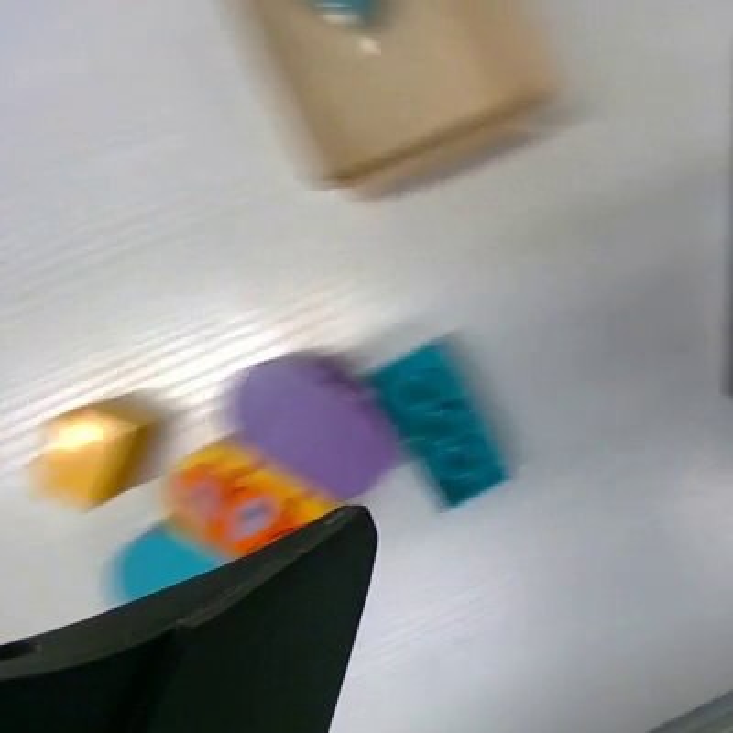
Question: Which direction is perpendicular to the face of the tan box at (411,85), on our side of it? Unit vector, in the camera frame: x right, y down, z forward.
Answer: [-0.09, 0.08, -0.99]

